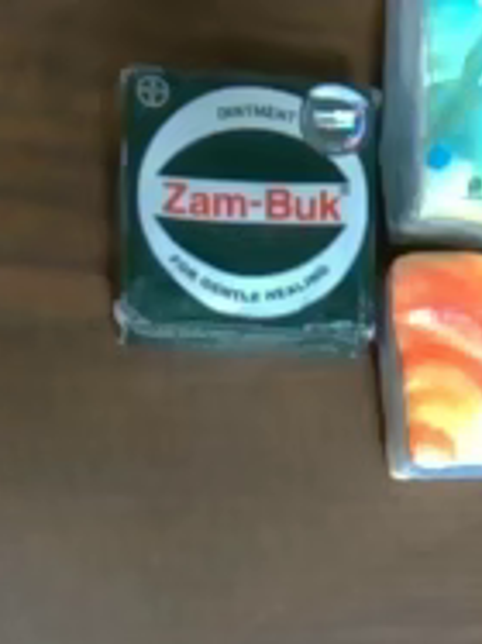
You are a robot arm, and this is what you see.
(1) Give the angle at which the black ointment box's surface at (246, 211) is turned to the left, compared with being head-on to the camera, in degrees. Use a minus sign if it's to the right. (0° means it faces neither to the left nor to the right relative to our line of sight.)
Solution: -6
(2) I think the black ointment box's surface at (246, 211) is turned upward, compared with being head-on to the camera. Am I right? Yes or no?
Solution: yes
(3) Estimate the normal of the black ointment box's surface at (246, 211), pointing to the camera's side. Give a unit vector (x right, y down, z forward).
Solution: (0.10, -0.23, -0.97)
